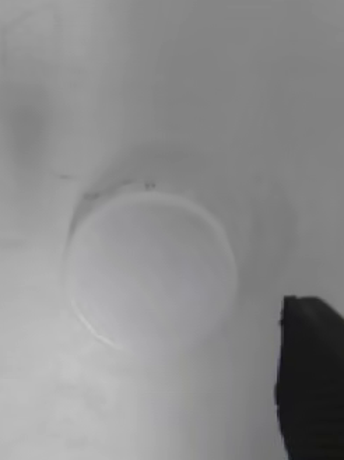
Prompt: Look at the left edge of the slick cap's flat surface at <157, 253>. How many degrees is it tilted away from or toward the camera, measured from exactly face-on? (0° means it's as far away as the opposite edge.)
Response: 1° away

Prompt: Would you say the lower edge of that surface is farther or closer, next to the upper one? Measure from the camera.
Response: Farther

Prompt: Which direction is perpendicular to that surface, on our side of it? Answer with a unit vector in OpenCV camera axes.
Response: (0.00, 0.30, -0.95)

